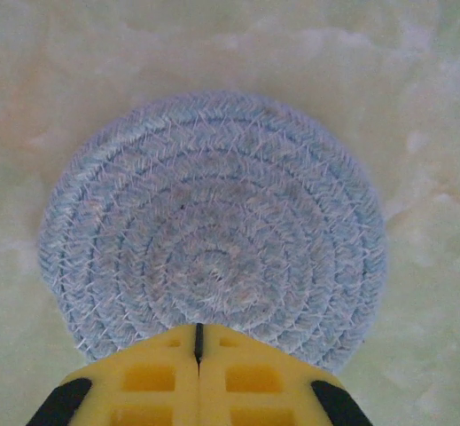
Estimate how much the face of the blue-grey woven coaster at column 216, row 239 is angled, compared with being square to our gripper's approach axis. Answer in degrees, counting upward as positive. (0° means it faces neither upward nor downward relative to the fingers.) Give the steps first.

Normal (right, down, forward): [0.11, 0.16, -0.98]
Fingers: [-0.07, -0.49, 0.87]
Result: 20

